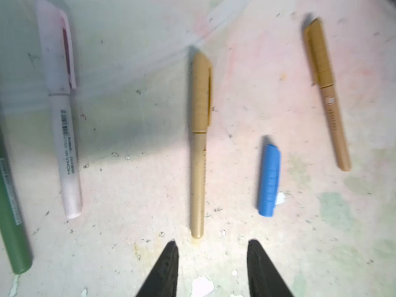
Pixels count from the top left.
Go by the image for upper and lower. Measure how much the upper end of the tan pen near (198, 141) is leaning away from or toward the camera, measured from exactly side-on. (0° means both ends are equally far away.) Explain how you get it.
Ends: upper (200, 47); lower (197, 238)
Axis, lower to upper (right, down, forward): x=0.01, y=-0.99, z=-0.11
Result: Toward by 5 degrees.

